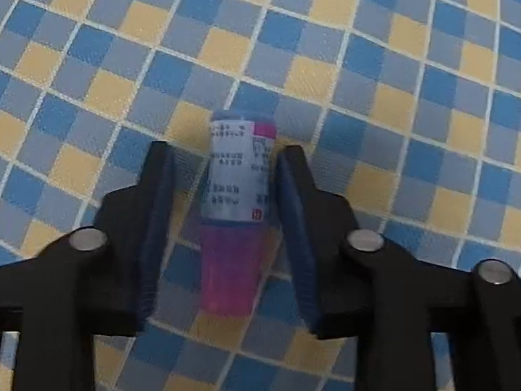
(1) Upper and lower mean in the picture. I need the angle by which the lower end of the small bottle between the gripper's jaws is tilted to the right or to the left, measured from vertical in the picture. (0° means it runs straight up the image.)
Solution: Left by 5 degrees
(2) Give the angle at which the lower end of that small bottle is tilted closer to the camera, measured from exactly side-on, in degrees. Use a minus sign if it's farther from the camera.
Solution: -9
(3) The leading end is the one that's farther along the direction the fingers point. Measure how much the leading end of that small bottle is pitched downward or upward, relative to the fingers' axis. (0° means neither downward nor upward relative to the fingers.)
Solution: Up by 62 degrees
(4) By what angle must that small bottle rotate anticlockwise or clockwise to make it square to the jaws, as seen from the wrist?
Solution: Turn it anticlockwise by 5 degrees
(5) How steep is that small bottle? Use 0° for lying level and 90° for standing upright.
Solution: 9 degrees
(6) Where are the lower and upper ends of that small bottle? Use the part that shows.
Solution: (226, 316) and (243, 111)
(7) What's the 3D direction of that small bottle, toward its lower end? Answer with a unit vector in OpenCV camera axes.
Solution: (-0.07, 0.99, 0.10)
